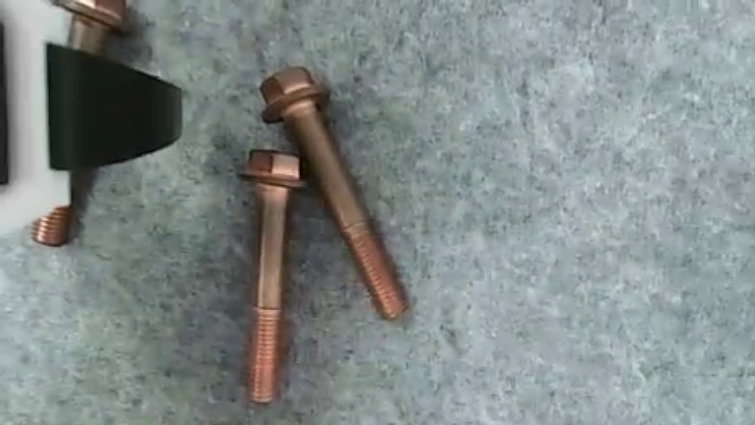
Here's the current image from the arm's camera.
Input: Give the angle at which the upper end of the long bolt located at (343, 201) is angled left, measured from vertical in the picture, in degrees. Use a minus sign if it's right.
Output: 25
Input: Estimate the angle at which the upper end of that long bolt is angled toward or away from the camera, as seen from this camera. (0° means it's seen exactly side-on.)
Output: 4° away.
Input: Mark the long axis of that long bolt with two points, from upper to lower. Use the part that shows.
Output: (281, 70) and (399, 317)
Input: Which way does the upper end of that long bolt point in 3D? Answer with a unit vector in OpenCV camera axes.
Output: [-0.41, -0.91, 0.03]
